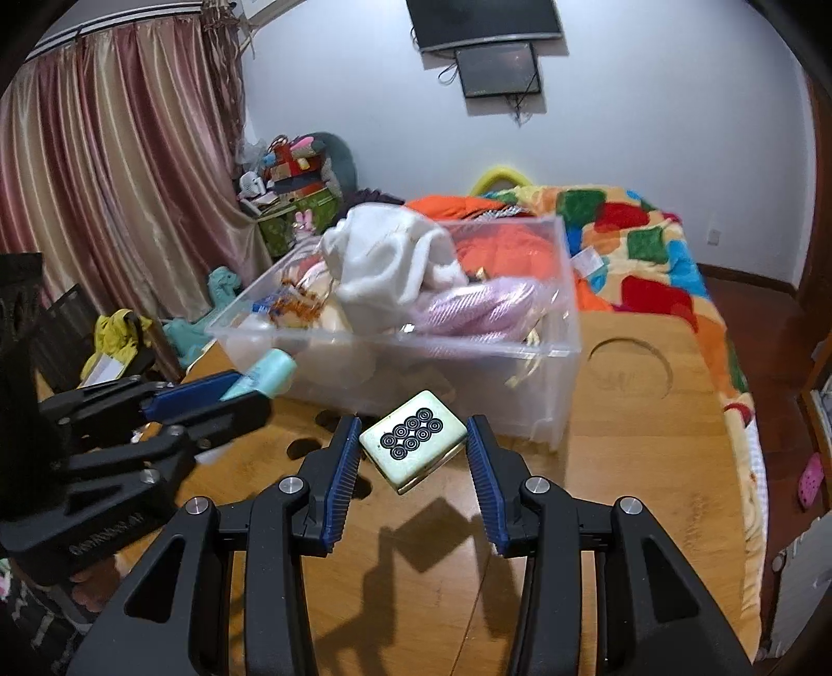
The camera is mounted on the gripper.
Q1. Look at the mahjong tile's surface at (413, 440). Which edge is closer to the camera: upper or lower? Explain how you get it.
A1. Normal (right, down, forward): [-0.05, -0.62, -0.78]
Result: lower

